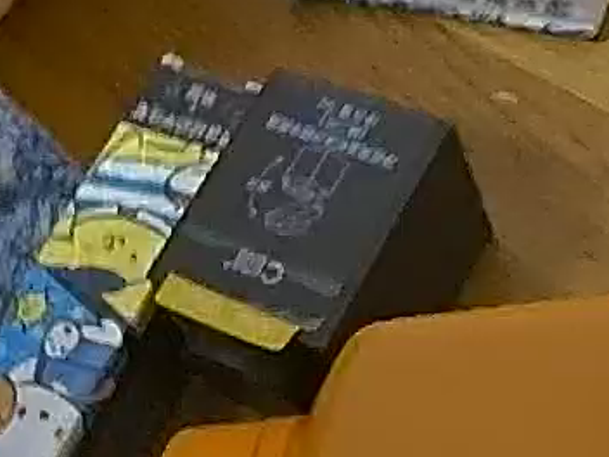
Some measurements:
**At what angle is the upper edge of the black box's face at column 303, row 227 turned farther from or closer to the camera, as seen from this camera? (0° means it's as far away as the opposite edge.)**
31 deg farther from the camera

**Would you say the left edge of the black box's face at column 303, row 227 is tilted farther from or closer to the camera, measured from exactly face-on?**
farther from the camera

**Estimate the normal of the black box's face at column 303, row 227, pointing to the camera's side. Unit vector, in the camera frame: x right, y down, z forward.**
[-0.30, -0.49, -0.82]

